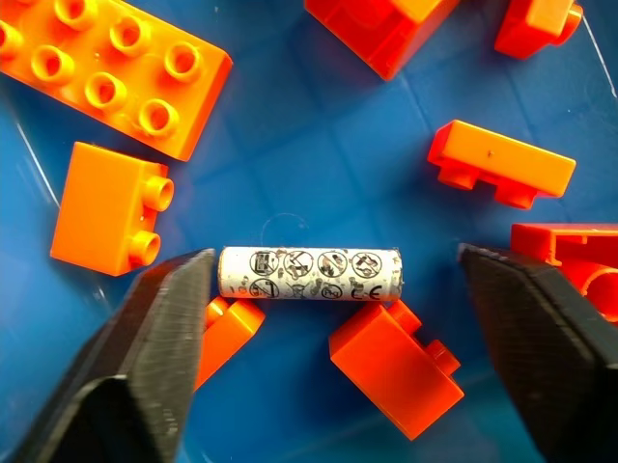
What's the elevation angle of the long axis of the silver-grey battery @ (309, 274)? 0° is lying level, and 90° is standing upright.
1 degree

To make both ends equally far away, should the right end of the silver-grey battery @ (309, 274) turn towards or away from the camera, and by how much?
Turn it away from the camera by 3 degrees

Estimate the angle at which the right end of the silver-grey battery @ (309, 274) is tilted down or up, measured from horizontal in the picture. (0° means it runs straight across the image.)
Down by 2 degrees

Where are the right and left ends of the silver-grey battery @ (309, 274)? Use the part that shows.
(402, 277) and (217, 271)

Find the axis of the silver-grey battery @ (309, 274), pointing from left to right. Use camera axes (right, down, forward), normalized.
(1.00, 0.02, -0.05)

